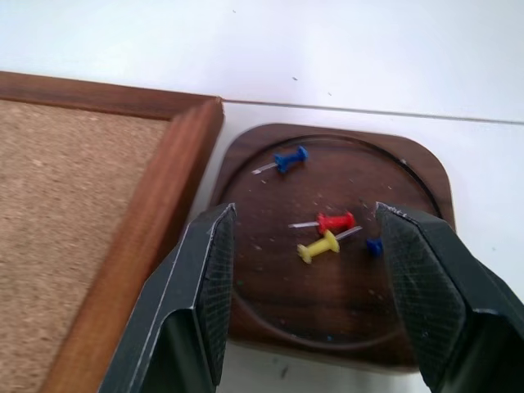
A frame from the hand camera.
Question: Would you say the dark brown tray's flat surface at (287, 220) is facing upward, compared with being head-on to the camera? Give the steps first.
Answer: Normal (right, down, forward): x=0.01, y=-0.51, z=-0.86
Result: Yes

